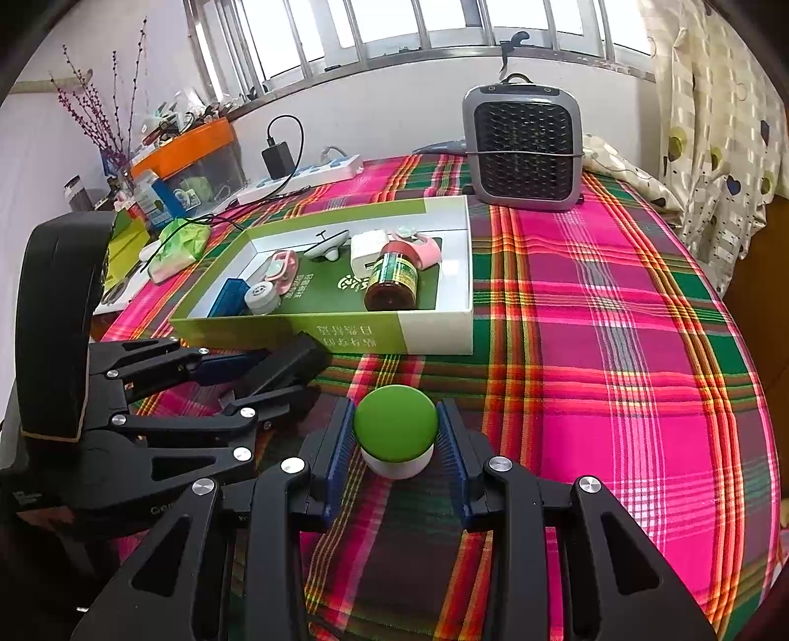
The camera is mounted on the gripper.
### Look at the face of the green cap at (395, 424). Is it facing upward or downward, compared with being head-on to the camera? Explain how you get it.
Normal (right, down, forward): x=-0.15, y=-0.64, z=-0.75
Result: upward

